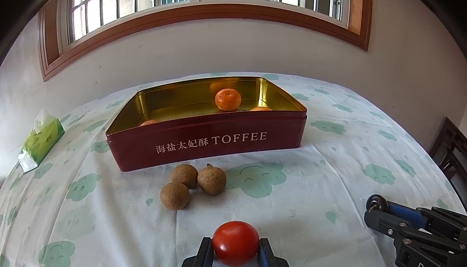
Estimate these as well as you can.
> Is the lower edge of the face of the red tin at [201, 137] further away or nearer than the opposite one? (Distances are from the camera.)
further away
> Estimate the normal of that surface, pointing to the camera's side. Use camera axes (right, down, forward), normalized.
(0.20, 0.46, -0.86)
